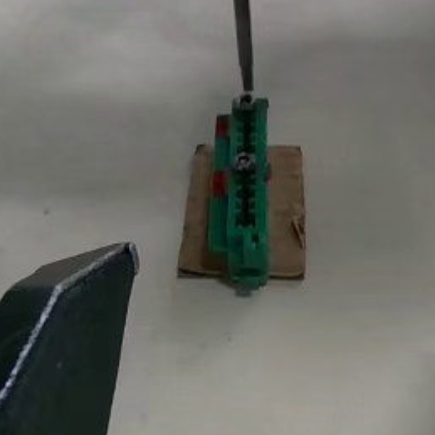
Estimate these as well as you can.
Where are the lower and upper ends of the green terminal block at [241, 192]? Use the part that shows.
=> [241, 288] and [241, 96]
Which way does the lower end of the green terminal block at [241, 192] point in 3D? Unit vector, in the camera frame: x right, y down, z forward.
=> [-0.02, 0.80, -0.60]
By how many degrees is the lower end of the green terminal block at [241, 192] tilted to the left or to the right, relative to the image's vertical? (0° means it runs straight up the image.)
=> 0°
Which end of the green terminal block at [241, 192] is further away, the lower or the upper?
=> The upper end
